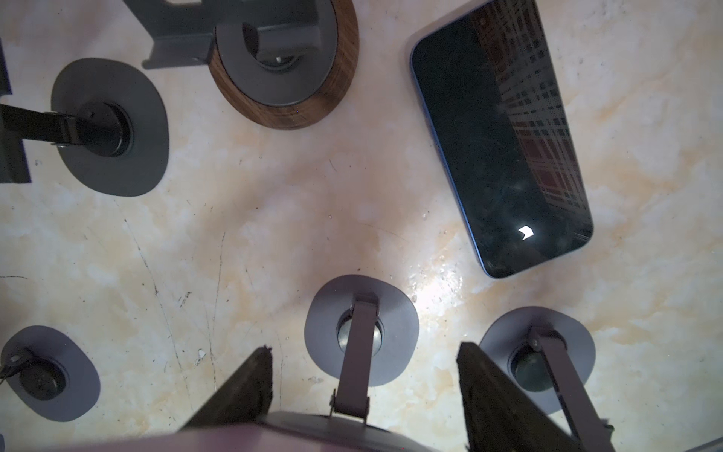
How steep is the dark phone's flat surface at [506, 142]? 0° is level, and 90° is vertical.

1°

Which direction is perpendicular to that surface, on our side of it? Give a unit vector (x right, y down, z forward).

x=-0.07, y=0.24, z=-0.97

